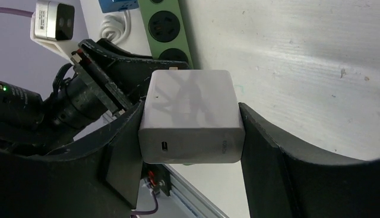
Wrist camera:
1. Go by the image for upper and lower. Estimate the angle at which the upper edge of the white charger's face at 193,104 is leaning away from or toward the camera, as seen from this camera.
48° away from the camera
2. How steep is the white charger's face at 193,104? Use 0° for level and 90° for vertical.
84°
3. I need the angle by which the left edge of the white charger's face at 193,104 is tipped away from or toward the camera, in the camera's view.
1° toward the camera
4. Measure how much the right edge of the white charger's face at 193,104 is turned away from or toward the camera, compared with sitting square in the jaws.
1° away from the camera
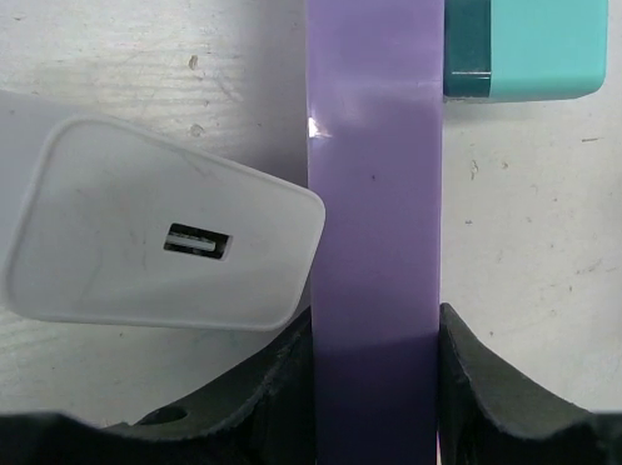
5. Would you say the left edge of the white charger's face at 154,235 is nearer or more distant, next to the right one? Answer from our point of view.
Nearer
